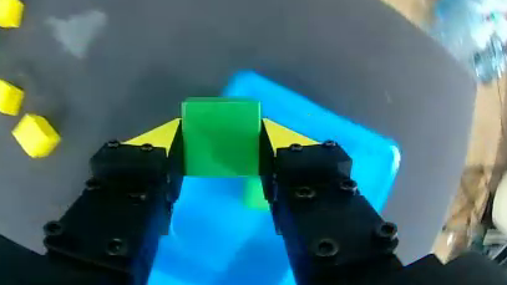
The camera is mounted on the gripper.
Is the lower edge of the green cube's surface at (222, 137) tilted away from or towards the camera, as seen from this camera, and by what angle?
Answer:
8 degrees away from the camera
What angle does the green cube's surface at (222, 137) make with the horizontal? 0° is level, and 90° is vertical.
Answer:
10 degrees
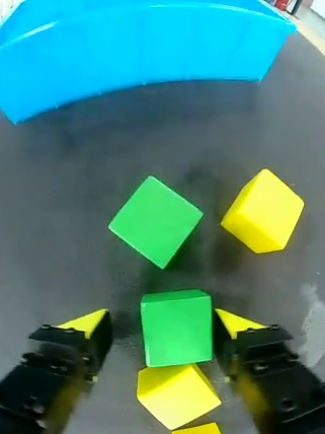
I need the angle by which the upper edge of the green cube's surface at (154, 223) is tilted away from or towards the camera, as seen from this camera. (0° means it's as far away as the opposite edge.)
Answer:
10 degrees away from the camera
